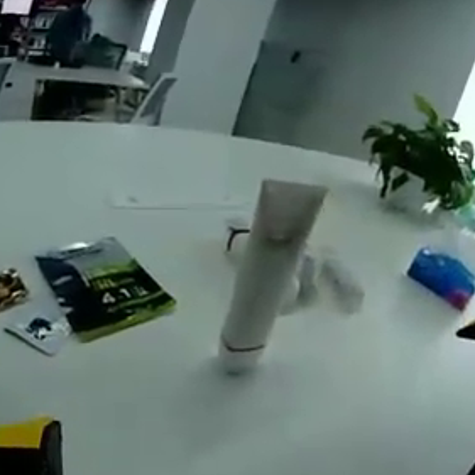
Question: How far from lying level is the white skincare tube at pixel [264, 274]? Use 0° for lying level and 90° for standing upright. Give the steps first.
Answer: Ends: upper [302, 178]; lower [227, 371]
Axis, lower to upper (right, down, forward): (0.29, -0.87, -0.41)
Up: (0.25, -0.86, -0.44)
Result: 87°.

